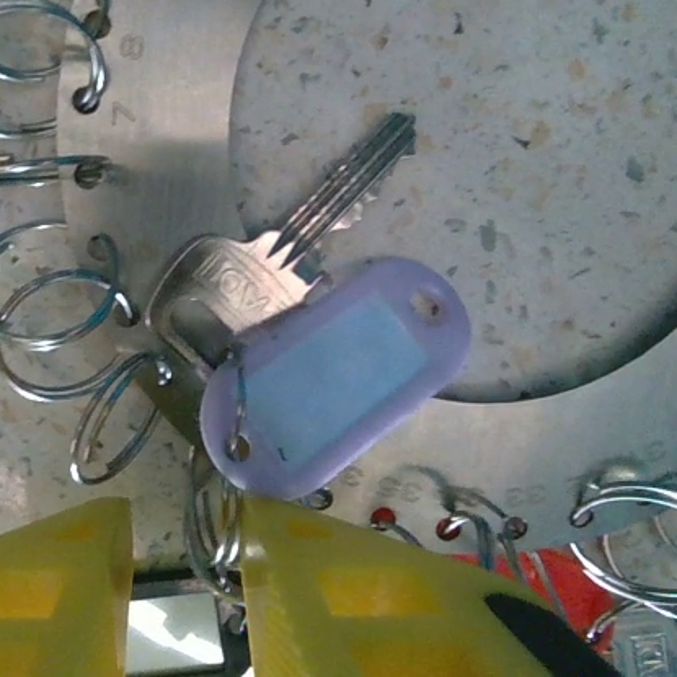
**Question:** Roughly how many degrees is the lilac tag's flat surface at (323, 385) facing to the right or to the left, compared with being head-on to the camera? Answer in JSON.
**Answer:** {"direction": "right", "degrees": 16}

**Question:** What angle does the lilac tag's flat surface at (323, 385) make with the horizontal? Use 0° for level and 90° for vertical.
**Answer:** 19 deg

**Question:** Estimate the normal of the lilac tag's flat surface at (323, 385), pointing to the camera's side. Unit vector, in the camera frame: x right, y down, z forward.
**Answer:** [0.30, -0.11, -0.95]

